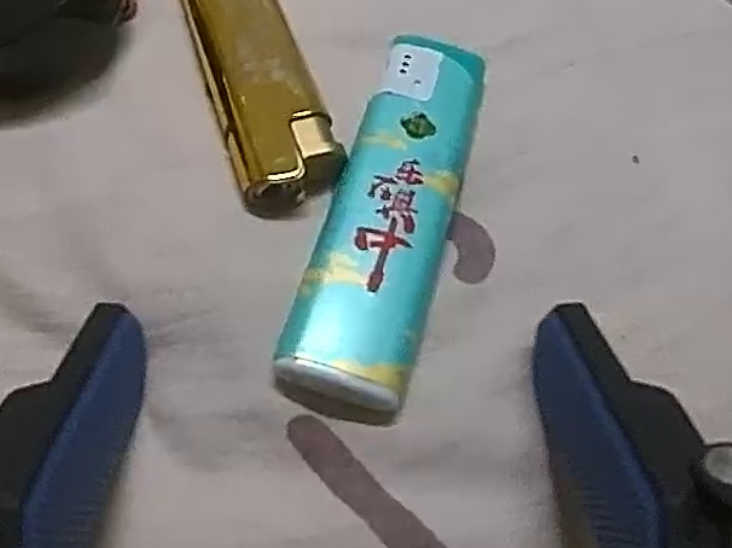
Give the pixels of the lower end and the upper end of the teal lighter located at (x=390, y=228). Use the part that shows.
(x=330, y=415) and (x=445, y=40)
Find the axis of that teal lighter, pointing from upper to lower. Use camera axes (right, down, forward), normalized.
x=-0.27, y=0.84, z=-0.47
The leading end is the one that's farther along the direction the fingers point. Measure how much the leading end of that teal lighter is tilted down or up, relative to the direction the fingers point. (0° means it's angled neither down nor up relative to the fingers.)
35° up
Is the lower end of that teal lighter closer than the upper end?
Yes
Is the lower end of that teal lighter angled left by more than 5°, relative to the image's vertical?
Yes
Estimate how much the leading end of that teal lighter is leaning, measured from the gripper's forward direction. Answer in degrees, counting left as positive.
-20
